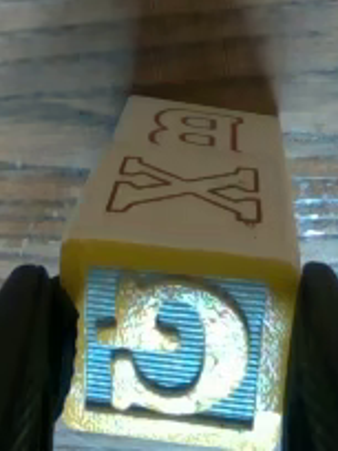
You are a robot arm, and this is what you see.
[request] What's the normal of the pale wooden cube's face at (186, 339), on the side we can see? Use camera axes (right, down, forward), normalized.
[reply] [-0.11, 0.33, -0.94]
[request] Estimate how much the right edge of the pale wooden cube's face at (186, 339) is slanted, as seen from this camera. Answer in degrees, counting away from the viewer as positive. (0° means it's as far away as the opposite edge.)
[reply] -6
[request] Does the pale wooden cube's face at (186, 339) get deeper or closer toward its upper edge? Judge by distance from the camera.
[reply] Closer
